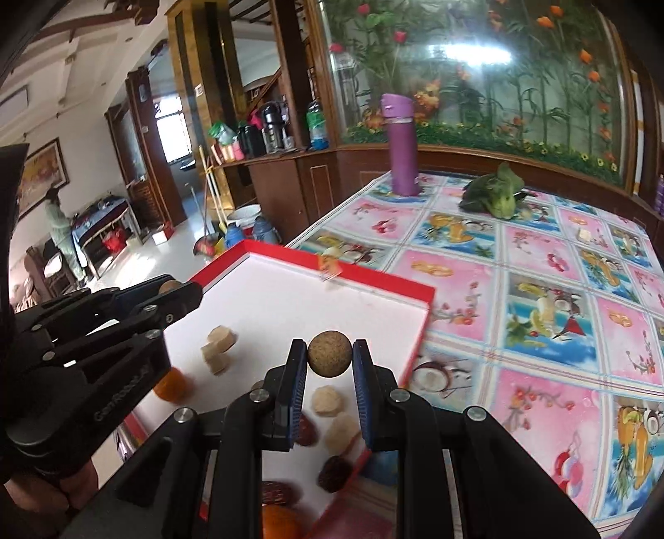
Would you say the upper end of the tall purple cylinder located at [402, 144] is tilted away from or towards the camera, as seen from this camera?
Towards
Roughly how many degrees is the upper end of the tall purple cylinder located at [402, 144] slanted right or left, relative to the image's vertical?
5° left
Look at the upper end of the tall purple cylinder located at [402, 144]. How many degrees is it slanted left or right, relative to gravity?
2° left
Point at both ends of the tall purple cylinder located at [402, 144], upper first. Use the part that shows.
[396, 93] and [405, 196]
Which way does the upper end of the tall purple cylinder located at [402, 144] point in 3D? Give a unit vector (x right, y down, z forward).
(-0.16, -0.81, -0.57)
